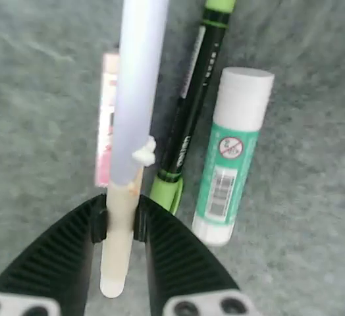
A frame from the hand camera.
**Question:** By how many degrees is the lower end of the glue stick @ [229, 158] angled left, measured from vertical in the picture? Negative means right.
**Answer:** 12

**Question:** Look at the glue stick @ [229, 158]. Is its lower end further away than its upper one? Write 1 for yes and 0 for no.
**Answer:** 1

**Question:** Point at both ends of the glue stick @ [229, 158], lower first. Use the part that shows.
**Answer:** [210, 245] and [248, 68]

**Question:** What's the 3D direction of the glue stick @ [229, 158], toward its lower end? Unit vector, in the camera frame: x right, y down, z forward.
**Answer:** x=-0.10, y=0.89, z=0.44

